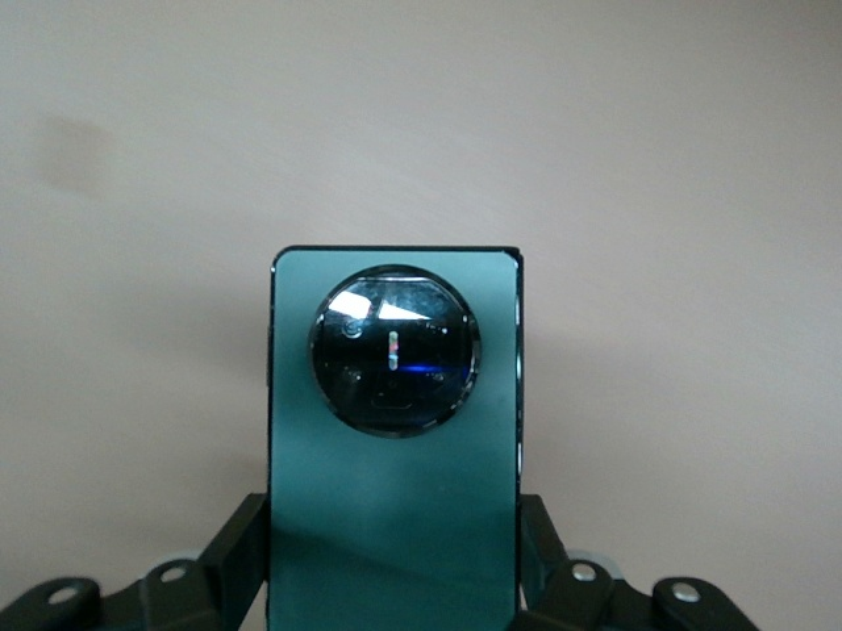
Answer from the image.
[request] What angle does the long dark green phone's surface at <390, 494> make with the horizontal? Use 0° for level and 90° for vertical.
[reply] 9°
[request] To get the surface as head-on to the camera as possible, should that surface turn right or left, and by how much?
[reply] turn it right by 5°
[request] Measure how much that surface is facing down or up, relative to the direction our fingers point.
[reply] up by 7°
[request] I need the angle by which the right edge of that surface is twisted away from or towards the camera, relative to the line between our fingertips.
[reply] towards the camera by 1°
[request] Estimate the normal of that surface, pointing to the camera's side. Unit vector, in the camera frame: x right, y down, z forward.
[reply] [-0.03, -0.04, -1.00]
